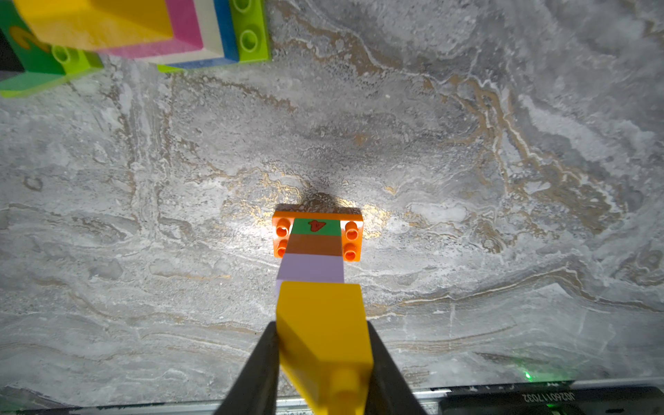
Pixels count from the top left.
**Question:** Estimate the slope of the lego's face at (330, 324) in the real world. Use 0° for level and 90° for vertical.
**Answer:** 77°.

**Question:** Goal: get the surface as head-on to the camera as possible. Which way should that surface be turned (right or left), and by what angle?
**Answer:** Turn it left by 1°.

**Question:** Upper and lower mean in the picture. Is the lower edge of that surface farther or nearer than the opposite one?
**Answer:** Nearer.

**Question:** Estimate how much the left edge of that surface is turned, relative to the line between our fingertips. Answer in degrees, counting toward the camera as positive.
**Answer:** -1

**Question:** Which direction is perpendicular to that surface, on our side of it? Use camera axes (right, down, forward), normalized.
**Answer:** (0.02, -0.80, -0.60)

